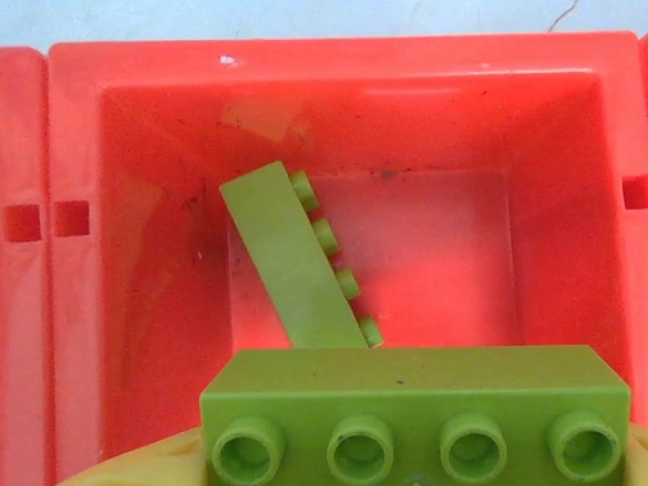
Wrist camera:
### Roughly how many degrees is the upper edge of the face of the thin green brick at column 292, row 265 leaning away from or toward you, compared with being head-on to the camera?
Away by 4 degrees.

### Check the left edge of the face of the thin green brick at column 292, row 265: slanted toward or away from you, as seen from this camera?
Away.

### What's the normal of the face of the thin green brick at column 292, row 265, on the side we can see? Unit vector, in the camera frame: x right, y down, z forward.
x=-0.10, y=-0.11, z=-0.99

